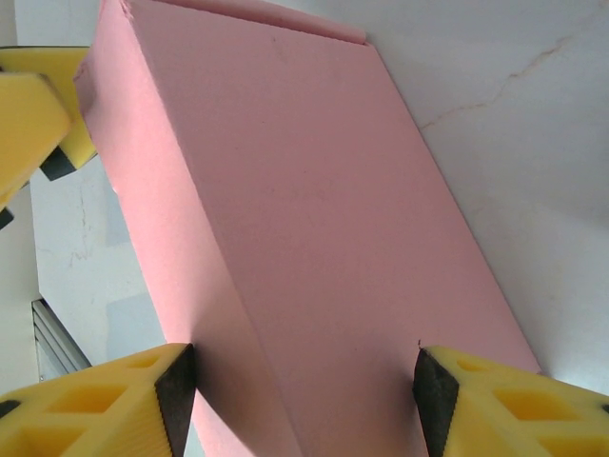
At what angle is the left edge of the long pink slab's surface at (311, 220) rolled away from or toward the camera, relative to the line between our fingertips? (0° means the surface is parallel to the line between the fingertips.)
35° toward the camera
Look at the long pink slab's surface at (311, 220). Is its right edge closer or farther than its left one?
farther
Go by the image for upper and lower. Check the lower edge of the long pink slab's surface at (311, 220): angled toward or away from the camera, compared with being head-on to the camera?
toward the camera
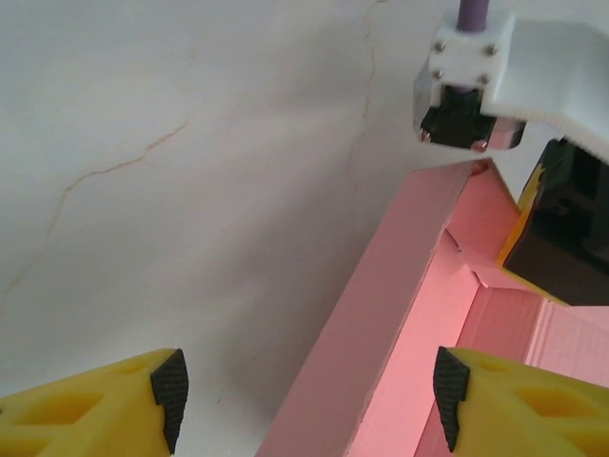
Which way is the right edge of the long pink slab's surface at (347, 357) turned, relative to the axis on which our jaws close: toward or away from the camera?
toward the camera
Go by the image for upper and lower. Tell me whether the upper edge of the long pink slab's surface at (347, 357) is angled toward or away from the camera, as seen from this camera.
away from the camera
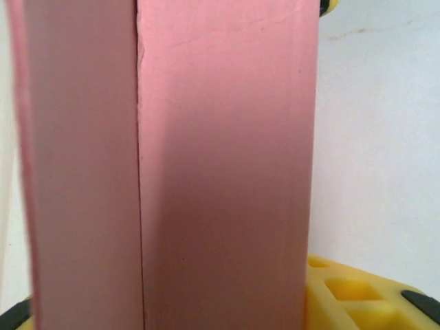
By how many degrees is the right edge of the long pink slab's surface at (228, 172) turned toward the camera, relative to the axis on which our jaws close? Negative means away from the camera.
-1
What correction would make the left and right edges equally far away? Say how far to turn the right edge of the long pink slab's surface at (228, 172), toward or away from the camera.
turn it 2° toward the camera
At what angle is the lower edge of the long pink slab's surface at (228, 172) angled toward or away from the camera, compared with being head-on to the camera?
7° away from the camera
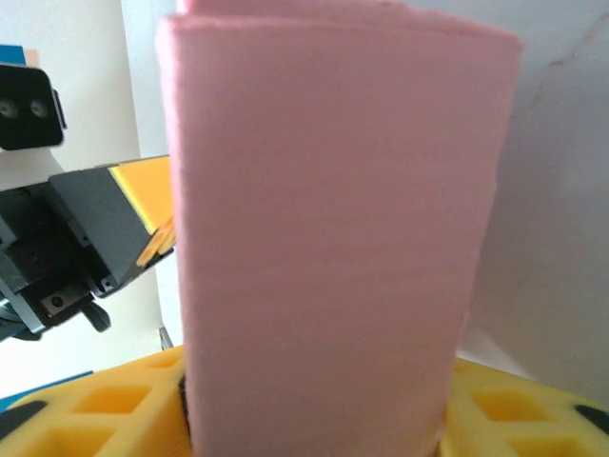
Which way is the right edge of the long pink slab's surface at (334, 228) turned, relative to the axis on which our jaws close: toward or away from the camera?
away from the camera
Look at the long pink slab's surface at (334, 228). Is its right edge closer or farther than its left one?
farther
